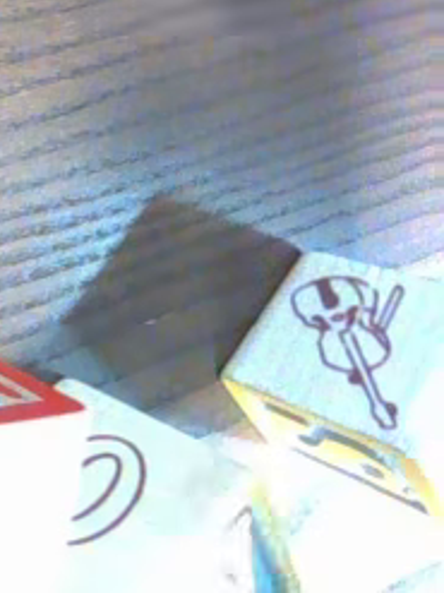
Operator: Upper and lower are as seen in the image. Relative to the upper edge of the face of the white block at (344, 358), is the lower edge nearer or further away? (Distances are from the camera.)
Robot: nearer
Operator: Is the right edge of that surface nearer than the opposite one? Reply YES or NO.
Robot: YES
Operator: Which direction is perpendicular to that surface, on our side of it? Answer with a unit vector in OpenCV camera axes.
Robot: x=-0.30, y=-0.51, z=-0.81
